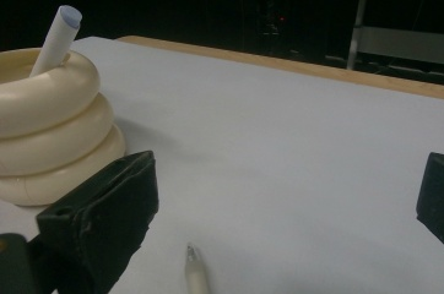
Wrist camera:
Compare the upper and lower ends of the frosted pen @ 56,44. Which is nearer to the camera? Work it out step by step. Ends: upper 75,9; lower 37,79
Axis, lower to upper (right, down, forward): x=0.65, y=-0.53, z=-0.55
Result: upper
